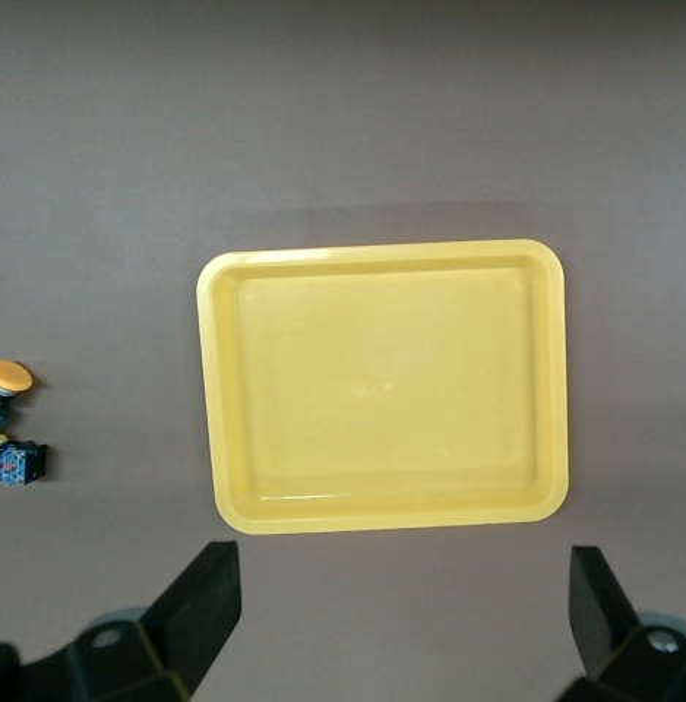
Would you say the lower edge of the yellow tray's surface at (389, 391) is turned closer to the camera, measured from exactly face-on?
No
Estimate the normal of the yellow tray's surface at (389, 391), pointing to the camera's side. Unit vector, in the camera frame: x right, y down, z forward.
(-0.17, 0.08, -0.98)
